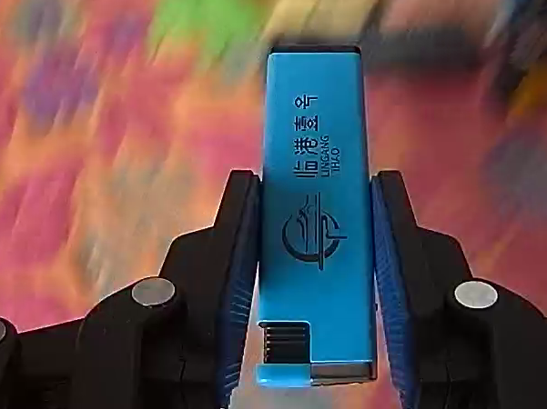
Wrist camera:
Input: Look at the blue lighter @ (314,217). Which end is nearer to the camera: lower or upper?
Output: The lower end.
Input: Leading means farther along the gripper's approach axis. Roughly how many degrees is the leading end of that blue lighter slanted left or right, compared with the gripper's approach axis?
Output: 0°.
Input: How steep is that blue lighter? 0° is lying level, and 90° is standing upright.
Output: 2°.
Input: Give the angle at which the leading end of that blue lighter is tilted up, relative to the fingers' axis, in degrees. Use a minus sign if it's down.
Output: 32
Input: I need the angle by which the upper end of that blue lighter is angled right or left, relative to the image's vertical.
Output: 0°.
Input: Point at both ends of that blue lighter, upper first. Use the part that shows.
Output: (314,45) and (314,387)
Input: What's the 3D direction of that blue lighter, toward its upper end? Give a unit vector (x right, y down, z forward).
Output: (0.04, -0.90, 0.43)
